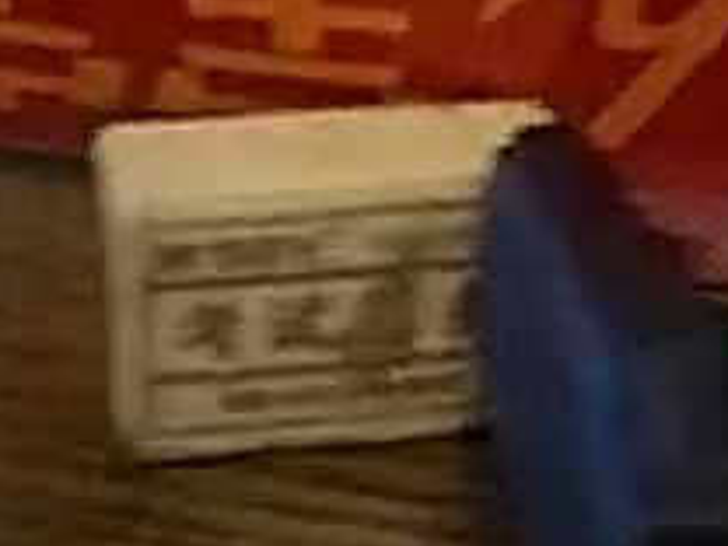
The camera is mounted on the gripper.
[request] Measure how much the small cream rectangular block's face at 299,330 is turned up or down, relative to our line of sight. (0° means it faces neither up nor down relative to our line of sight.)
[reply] down by 42°
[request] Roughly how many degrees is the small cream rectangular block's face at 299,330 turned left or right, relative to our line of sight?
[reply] right by 7°
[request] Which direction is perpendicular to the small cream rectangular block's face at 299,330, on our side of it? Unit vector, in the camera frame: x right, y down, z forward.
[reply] (0.11, 0.65, -0.75)
